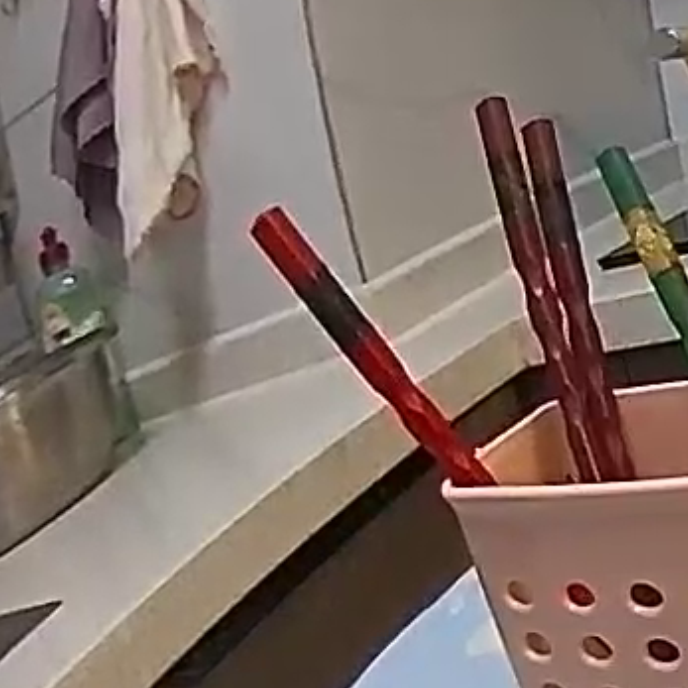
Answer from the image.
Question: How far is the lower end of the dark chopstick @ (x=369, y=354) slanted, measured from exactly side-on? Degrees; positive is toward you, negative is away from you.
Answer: -2

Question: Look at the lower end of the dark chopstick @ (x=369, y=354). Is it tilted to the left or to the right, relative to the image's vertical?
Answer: Right

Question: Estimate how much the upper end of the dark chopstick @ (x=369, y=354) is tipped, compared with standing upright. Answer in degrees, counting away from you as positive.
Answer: 8

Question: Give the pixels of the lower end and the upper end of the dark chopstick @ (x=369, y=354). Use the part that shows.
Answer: (x=485, y=492) and (x=259, y=215)

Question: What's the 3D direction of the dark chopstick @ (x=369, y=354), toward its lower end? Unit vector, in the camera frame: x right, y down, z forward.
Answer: [0.66, 0.75, 0.01]

